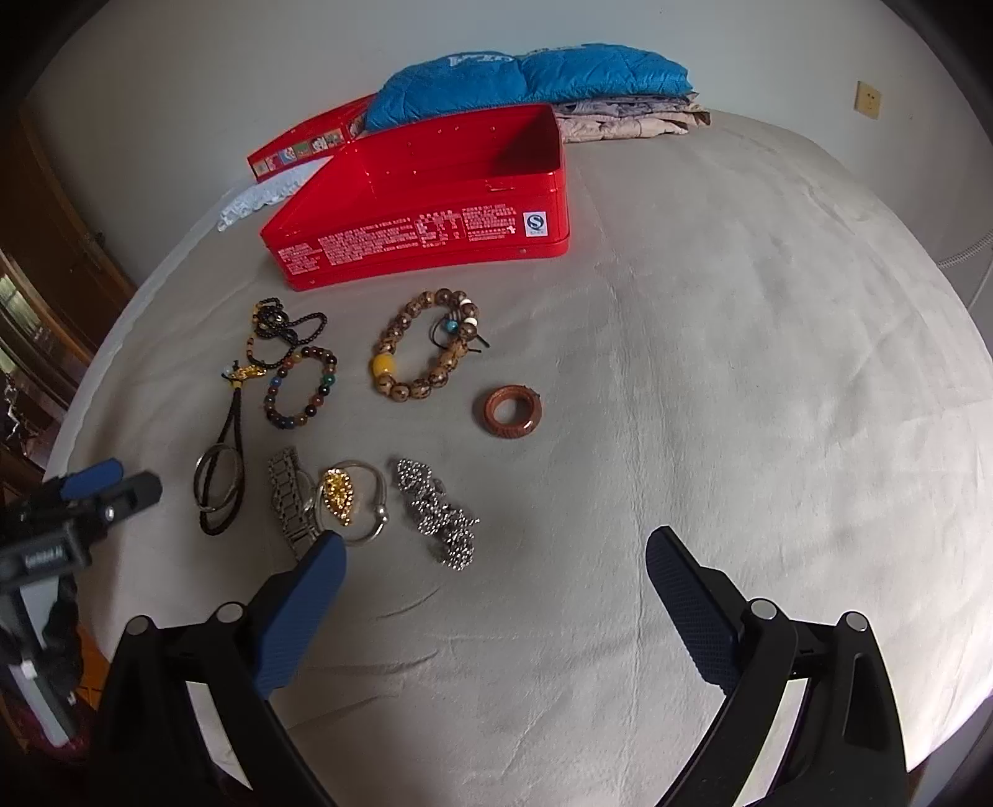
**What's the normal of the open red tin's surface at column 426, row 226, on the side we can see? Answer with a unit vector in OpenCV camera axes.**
x=-0.09, y=0.83, z=-0.55

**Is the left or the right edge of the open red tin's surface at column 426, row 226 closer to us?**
Right

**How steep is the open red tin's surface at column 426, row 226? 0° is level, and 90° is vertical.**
89 deg

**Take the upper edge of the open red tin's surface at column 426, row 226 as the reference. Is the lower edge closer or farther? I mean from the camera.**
Farther

